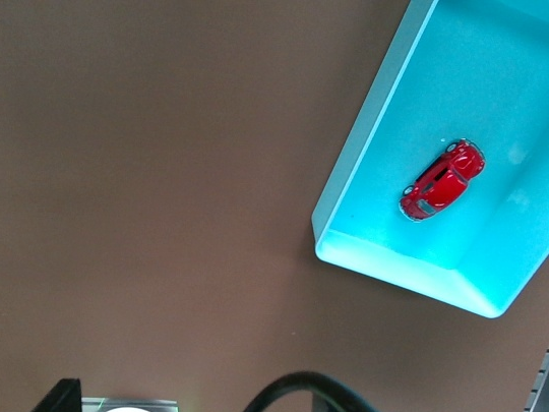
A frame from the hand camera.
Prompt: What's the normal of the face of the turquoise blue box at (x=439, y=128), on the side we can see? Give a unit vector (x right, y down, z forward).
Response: x=0.08, y=0.30, z=-0.95

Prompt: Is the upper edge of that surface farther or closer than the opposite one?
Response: Closer

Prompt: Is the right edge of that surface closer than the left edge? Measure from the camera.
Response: No

